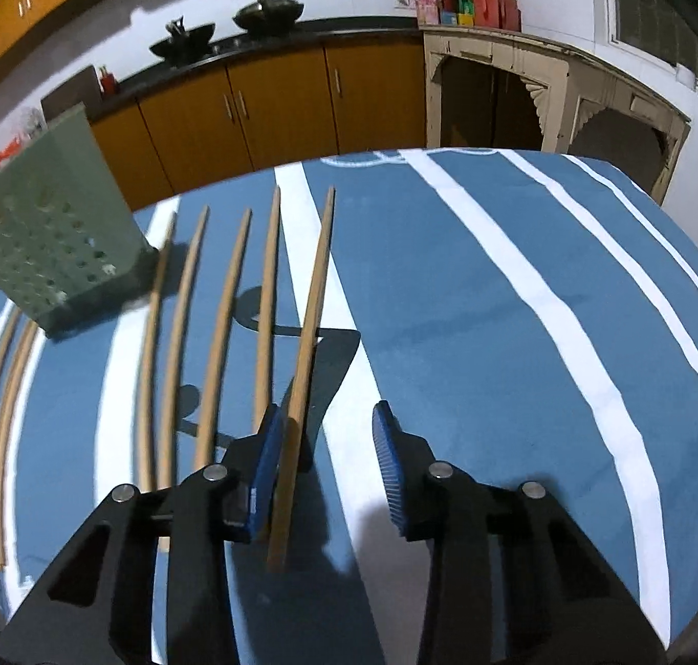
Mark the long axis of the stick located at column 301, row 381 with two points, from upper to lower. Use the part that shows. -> column 334, row 187 and column 274, row 572
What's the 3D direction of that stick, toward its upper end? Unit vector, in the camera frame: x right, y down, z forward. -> [0.06, -0.80, 0.60]
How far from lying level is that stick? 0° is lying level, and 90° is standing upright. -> 1 degree
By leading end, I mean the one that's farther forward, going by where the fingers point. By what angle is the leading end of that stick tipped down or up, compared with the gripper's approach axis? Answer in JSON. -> {"direction": "up", "degrees": 39}
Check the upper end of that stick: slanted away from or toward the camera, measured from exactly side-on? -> Away
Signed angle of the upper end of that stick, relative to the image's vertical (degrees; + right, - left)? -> 9
